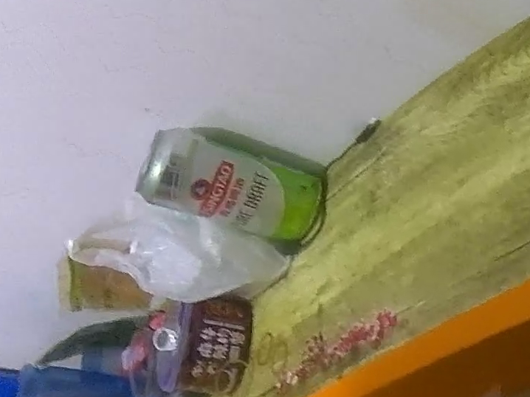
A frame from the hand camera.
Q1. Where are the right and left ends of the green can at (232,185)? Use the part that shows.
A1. (317,218) and (147,155)

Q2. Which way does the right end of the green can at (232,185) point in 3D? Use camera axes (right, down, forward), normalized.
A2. [0.88, 0.38, 0.29]

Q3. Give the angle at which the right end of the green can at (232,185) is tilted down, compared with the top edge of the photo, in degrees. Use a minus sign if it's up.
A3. 20

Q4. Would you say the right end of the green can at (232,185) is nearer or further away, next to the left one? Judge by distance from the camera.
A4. Further away.

